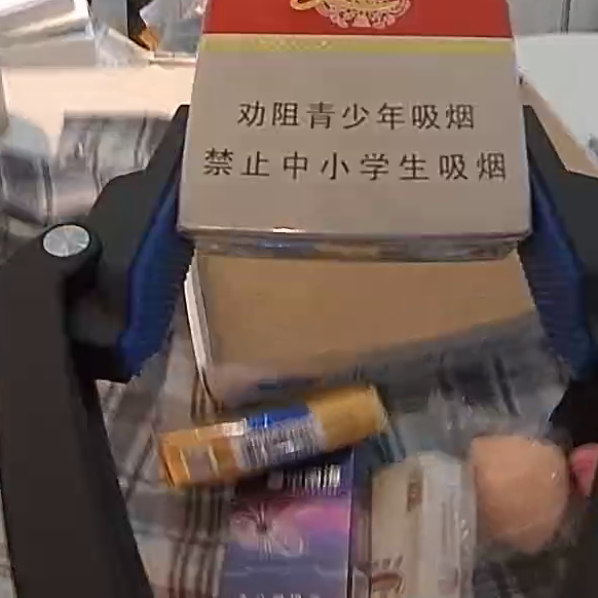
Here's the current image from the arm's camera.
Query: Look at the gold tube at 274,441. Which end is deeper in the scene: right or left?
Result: right
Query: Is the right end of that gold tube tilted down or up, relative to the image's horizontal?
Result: up
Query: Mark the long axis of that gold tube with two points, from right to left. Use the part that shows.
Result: 383,403 and 161,470
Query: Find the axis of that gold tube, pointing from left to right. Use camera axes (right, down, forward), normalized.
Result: (0.92, -0.29, 0.28)
